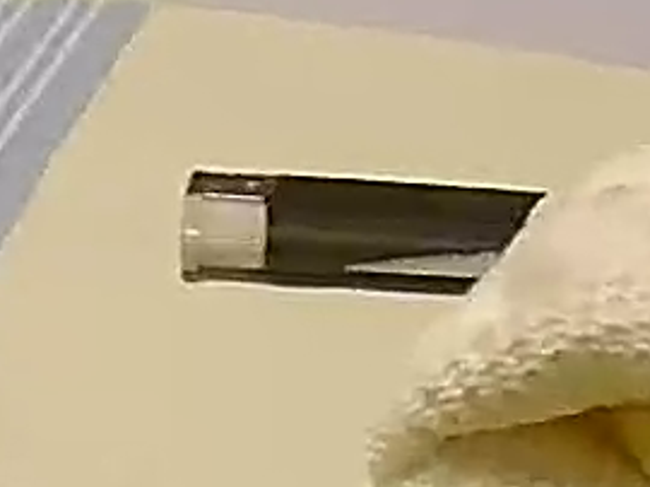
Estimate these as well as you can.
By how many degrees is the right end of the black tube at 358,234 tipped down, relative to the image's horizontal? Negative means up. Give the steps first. Ends: right 538,242; left 179,230
Result: 2
